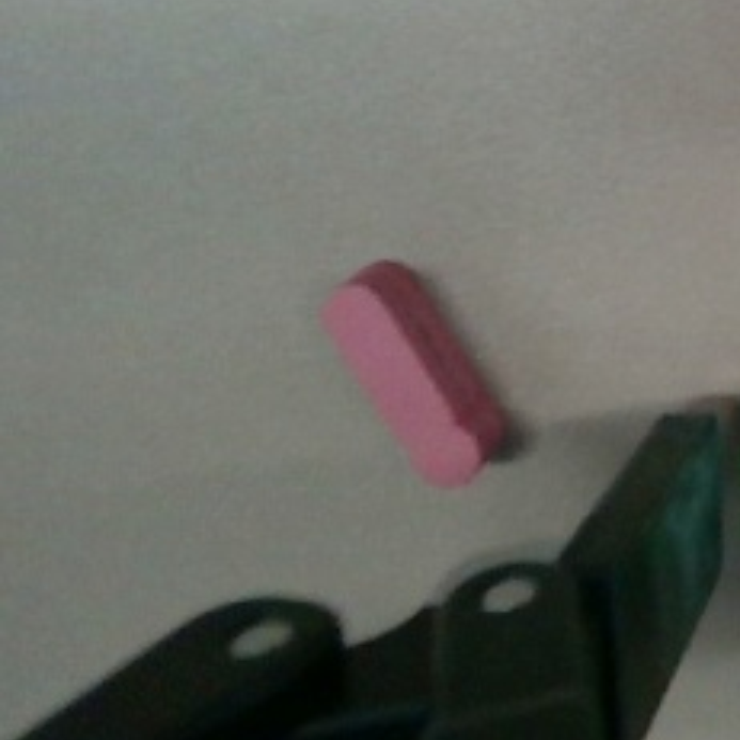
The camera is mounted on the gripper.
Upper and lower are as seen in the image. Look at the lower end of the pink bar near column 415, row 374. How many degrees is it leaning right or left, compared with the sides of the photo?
right by 31°

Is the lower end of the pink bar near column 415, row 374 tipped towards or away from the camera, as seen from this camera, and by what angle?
away by 7°

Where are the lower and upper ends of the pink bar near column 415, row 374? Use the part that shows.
column 475, row 475 and column 355, row 273

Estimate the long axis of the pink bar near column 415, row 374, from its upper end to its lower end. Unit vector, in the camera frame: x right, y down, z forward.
x=0.50, y=0.86, z=0.10

